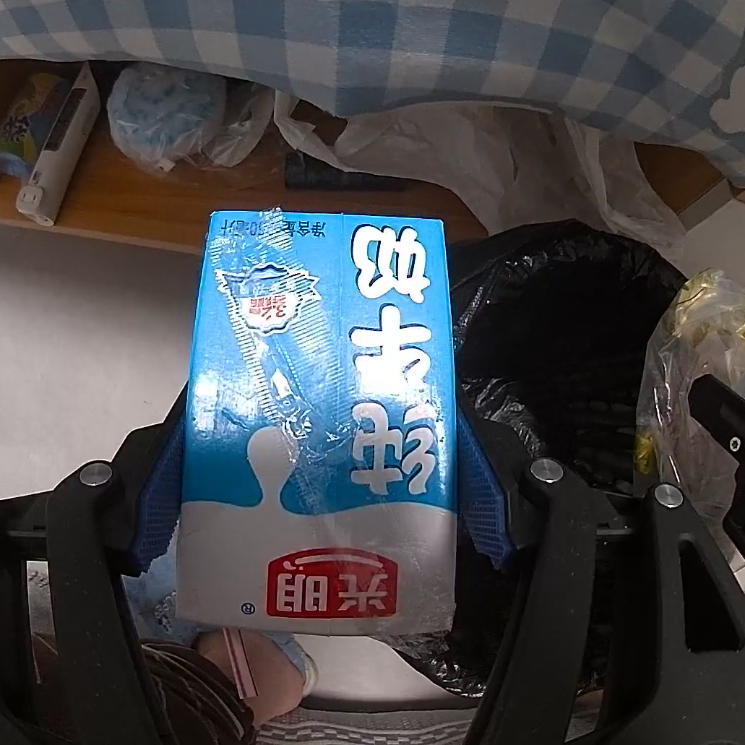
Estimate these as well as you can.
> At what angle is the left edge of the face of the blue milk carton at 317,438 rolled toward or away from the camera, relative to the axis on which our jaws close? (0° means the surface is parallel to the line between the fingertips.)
away by 1 deg
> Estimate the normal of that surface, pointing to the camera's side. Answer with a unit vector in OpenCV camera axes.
[0.12, -0.22, -0.97]
